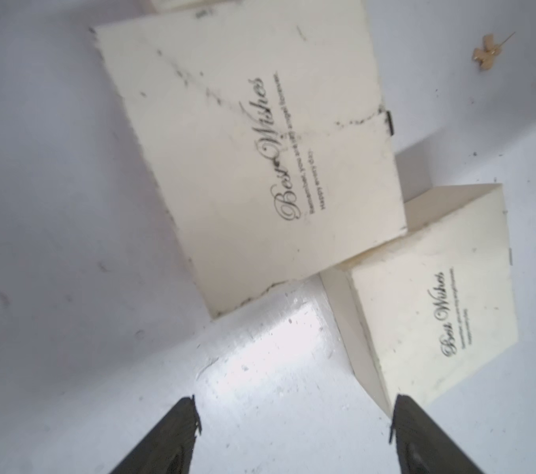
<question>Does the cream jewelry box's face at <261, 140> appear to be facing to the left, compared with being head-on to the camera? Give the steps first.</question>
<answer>Normal (right, down, forward): x=0.26, y=0.16, z=-0.95
Result: no</answer>
